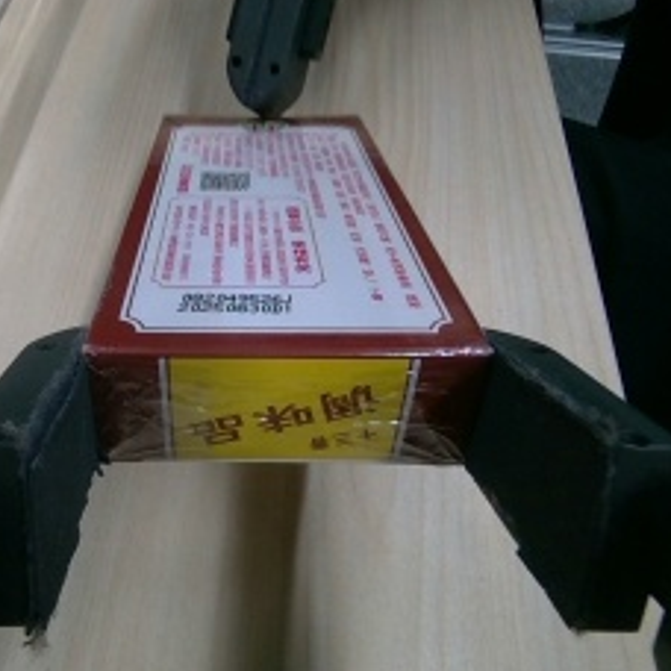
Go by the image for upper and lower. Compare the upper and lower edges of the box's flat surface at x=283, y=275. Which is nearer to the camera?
Lower

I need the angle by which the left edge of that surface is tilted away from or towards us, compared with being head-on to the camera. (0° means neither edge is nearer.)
Towards by 5 deg

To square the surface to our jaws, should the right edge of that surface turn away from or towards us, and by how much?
0 deg

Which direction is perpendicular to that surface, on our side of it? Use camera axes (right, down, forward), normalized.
(0.10, -0.78, -0.62)

